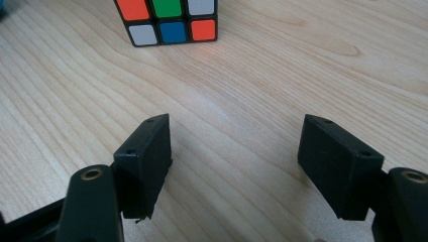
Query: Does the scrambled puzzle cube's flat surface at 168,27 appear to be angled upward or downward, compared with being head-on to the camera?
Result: down
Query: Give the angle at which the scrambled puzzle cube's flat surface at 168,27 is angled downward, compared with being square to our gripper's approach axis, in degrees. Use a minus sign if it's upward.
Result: 40
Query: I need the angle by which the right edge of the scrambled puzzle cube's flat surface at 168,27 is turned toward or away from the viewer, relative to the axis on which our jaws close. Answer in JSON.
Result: {"direction": "away", "degrees": 5}
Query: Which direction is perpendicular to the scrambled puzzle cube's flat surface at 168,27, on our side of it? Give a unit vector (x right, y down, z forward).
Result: x=0.09, y=0.85, z=-0.52
